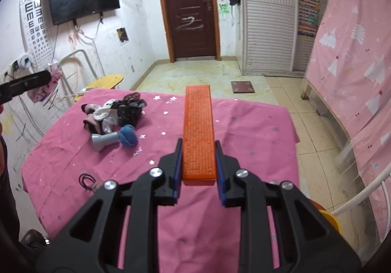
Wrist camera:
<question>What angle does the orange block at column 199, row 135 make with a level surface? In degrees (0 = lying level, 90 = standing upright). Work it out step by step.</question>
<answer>Ends: upper column 198, row 85; lower column 199, row 185
Axis, lower to upper (right, down, forward): [0.01, -0.88, 0.48]
Up: [-0.10, -0.66, -0.75]
Result: 12°</answer>
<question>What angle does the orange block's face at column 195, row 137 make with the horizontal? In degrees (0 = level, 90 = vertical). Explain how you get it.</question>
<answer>Normal (right, down, forward): [-0.06, -0.48, -0.87]
Up: [-0.10, -0.66, -0.75]
Result: 13°</answer>
